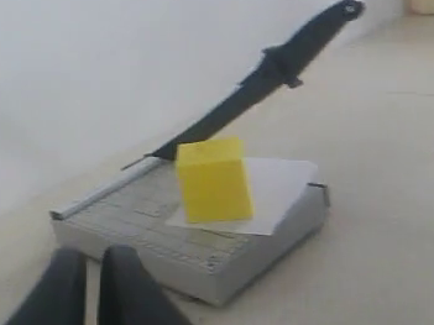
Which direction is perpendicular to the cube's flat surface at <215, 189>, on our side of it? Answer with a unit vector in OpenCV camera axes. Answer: x=-0.02, y=0.39, z=-0.92
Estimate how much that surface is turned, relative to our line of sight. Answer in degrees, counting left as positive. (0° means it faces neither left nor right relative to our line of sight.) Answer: 2
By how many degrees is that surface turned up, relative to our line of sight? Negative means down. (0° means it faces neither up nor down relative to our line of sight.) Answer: -26
